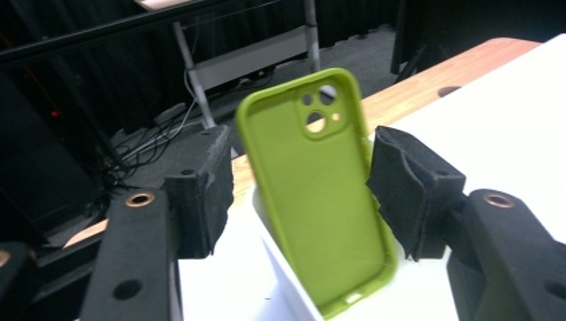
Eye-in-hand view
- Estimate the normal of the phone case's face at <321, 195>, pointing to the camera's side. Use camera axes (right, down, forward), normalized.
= (0.33, 0.14, -0.93)
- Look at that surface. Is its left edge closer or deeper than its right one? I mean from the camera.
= Closer.
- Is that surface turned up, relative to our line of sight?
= Nope.
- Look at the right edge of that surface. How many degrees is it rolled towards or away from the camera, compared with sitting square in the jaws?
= Away by 20°.
